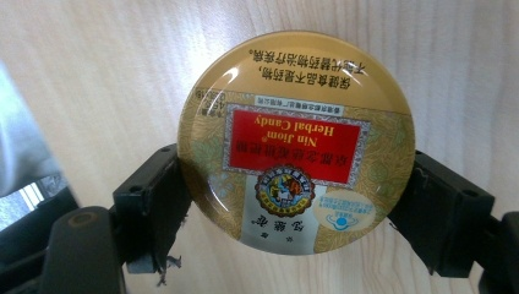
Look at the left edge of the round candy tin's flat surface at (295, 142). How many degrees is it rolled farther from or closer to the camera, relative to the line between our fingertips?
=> 7 deg farther
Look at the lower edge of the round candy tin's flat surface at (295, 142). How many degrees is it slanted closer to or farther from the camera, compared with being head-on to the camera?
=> 17 deg farther
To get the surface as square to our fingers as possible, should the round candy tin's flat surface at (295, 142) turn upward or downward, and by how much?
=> Turn it 1 deg up
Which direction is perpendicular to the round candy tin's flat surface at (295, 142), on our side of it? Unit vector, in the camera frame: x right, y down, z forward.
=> [-0.11, 0.30, -0.95]
